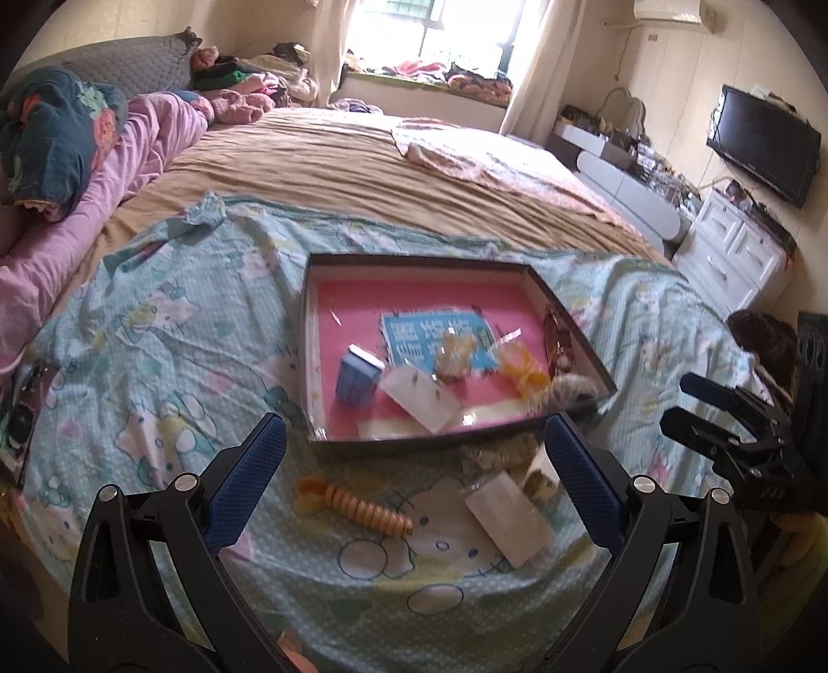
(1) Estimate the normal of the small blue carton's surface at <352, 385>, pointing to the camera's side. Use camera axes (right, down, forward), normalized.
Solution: [-0.39, 0.43, -0.81]
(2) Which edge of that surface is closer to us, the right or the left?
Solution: right
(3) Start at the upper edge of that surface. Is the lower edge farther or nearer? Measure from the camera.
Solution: farther
